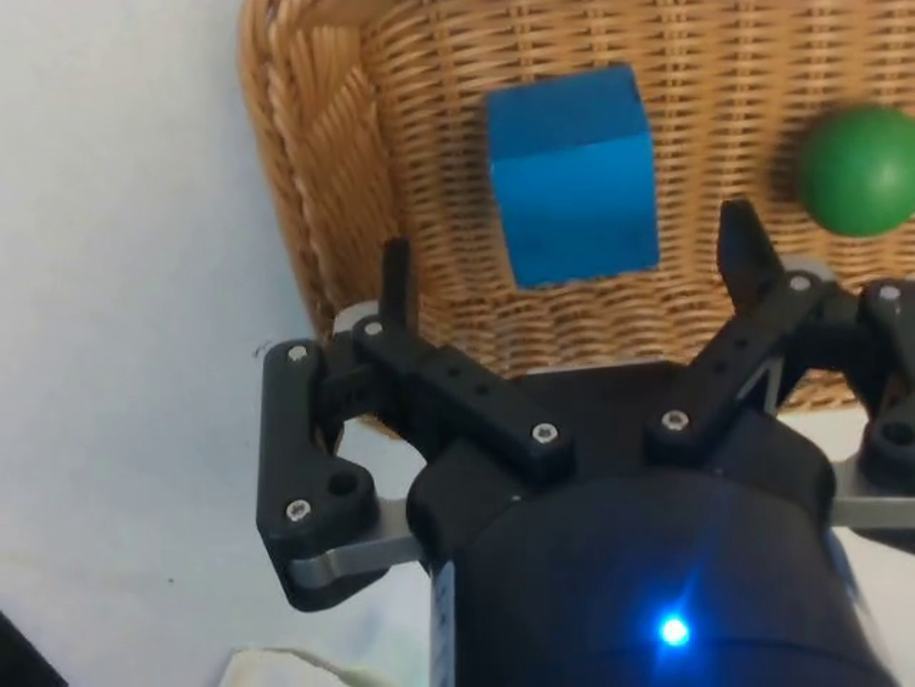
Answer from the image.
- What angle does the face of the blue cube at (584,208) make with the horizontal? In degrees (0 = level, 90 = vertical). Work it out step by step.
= Normal (right, down, forward): [-0.04, 0.65, -0.76]
Up: [-0.04, 0.67, -0.74]
Result: 2 degrees
